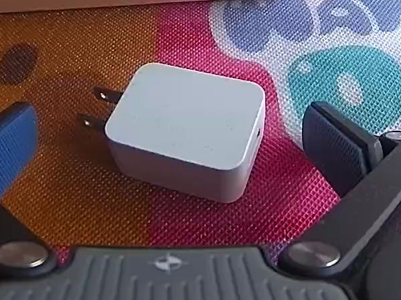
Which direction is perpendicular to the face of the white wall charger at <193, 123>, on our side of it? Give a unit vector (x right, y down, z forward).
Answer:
(-0.08, -0.49, -0.87)
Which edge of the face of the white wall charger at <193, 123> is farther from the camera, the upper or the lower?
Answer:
upper
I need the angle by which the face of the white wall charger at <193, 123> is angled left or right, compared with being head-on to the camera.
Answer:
6 degrees left
